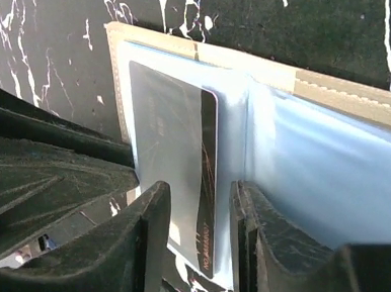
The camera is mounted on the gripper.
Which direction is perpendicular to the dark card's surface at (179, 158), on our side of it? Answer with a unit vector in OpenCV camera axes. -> x=-0.77, y=0.29, z=-0.56
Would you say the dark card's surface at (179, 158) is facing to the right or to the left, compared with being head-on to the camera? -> To the left
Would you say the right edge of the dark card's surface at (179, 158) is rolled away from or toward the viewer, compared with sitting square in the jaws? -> Toward the viewer
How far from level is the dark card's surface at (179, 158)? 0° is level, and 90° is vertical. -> 3°
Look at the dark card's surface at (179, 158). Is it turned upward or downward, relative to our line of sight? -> Downward
